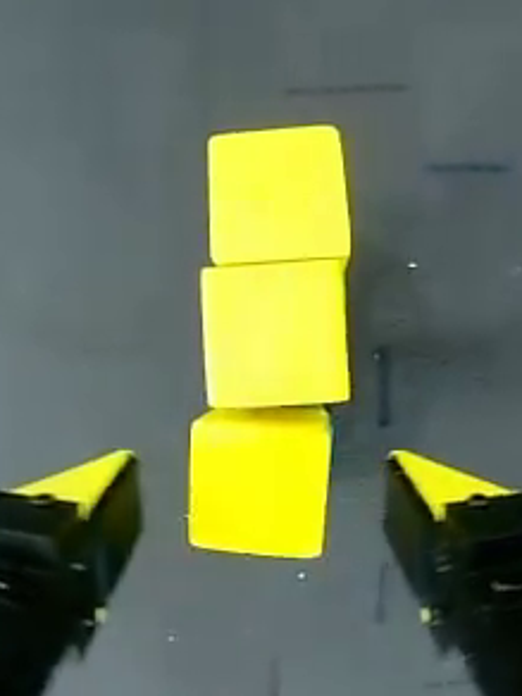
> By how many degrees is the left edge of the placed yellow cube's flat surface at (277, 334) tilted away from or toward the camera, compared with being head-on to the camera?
Away from the camera by 4 degrees.
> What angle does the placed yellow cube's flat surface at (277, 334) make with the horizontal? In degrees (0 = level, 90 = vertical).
2 degrees.
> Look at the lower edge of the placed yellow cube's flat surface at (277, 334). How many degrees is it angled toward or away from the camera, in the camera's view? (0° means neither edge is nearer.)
Toward the camera by 1 degree.
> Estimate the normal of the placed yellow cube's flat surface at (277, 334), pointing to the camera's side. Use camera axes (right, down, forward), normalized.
(-0.09, 0.00, -1.00)
